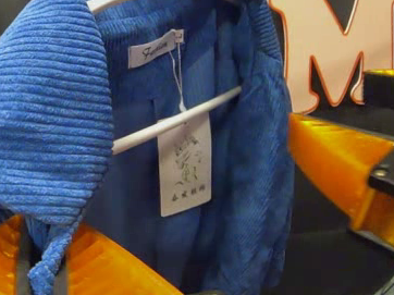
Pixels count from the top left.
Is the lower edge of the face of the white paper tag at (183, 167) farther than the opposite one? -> yes
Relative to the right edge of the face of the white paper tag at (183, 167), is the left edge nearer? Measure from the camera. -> yes
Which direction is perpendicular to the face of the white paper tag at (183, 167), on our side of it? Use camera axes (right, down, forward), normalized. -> [0.66, 0.20, -0.72]
